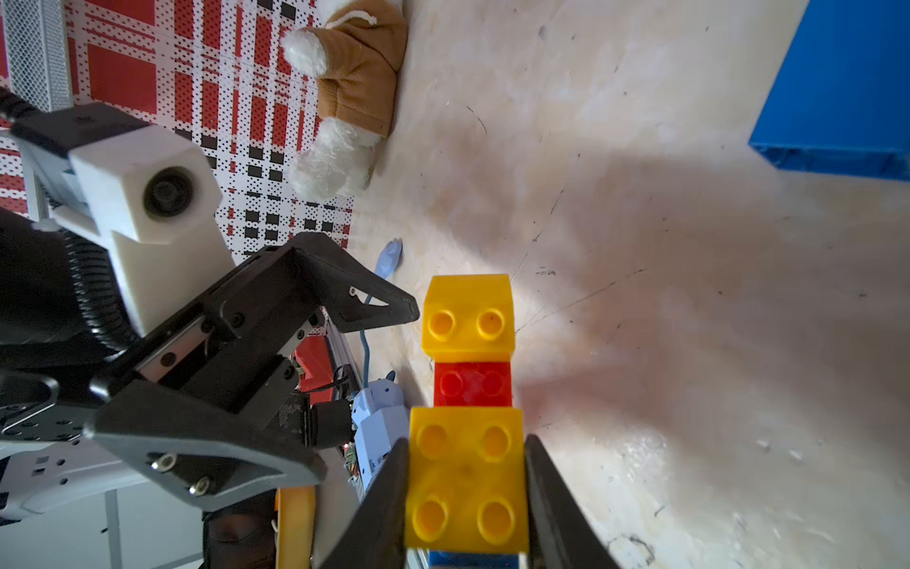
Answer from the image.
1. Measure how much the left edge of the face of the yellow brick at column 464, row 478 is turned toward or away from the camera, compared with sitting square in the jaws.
3° away
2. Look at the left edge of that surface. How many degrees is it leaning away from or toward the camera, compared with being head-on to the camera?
3° away
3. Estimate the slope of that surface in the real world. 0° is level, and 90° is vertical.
55°
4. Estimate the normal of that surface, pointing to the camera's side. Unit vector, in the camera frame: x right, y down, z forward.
[-0.07, -0.37, -0.93]
